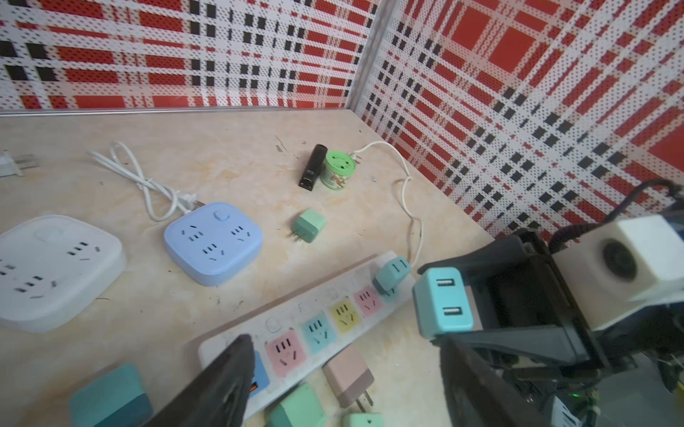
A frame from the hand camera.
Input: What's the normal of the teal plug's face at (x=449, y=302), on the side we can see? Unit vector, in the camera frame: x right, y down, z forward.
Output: (-0.01, -0.54, -0.84)
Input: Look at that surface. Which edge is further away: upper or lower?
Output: The upper edge
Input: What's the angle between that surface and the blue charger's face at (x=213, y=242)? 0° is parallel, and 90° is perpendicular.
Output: 24°
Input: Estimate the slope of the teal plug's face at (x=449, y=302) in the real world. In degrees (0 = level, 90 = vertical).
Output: 24°
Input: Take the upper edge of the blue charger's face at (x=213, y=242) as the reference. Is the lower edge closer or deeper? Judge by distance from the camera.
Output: Closer
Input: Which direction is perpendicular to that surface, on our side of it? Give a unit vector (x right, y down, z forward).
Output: (0.34, -0.67, -0.66)
